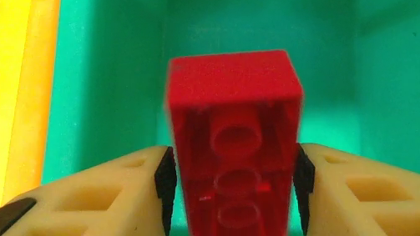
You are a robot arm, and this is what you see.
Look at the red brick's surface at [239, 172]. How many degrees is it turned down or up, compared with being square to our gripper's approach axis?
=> 2 deg down
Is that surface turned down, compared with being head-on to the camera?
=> yes
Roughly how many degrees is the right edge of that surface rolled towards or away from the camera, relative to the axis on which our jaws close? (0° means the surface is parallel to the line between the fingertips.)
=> 2 deg away
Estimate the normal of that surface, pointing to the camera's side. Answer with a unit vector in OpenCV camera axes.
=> (0.00, 0.66, -0.75)
